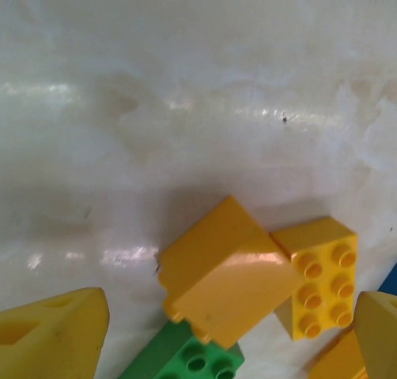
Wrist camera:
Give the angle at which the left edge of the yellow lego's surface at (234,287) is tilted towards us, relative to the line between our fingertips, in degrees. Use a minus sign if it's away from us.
17
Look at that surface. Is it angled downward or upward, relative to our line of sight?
Downward.
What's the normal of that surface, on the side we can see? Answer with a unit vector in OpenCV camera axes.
x=0.19, y=0.30, z=-0.93
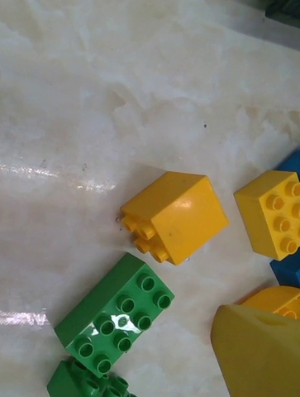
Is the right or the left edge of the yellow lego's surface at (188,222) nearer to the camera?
The left edge.
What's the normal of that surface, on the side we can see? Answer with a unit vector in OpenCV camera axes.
x=0.52, y=0.12, z=-0.84
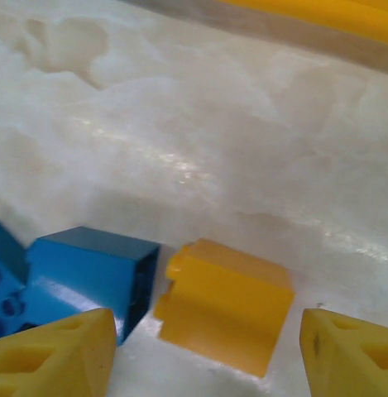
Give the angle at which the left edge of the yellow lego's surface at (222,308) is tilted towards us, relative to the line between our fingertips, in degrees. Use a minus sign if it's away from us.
-8
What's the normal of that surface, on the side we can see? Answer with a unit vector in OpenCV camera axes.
x=-0.18, y=0.03, z=-0.98
